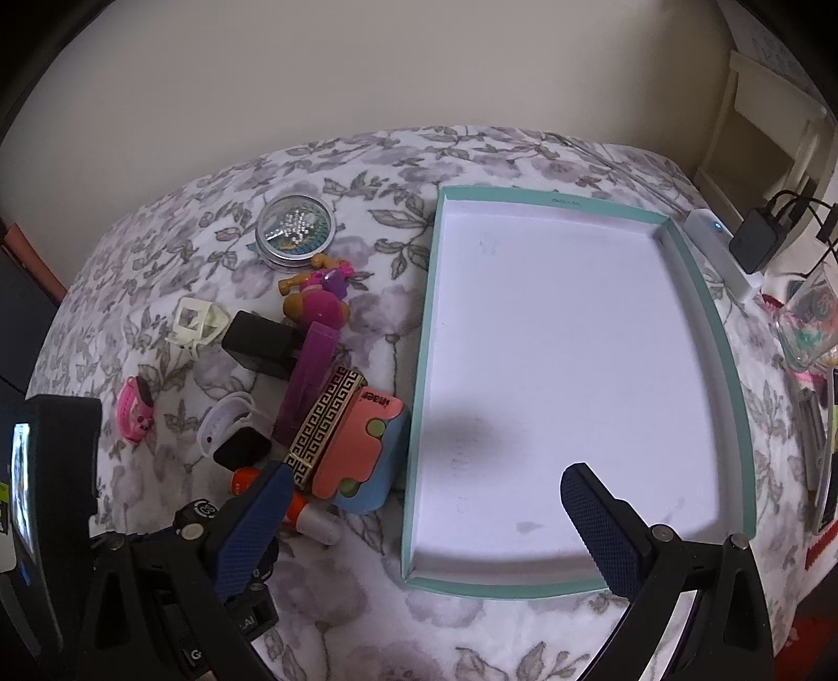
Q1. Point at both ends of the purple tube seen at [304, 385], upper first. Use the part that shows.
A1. [328, 326] and [282, 444]

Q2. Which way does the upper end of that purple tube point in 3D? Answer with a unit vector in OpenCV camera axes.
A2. [0.41, -0.91, 0.05]

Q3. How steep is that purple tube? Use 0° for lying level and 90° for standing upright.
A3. 22 deg.

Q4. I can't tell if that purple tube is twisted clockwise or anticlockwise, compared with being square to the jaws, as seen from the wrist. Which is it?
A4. Clockwise.

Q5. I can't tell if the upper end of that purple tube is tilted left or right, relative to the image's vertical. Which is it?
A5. Right.

